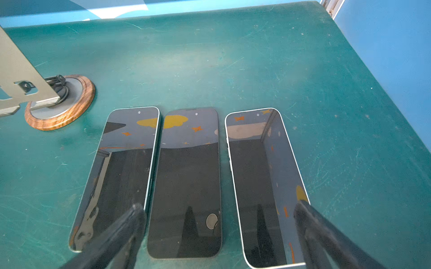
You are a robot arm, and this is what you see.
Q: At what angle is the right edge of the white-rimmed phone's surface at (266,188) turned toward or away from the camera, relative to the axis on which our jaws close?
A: 3 degrees toward
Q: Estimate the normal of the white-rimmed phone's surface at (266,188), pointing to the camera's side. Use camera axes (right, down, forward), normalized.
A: x=-0.06, y=-0.42, z=-0.90
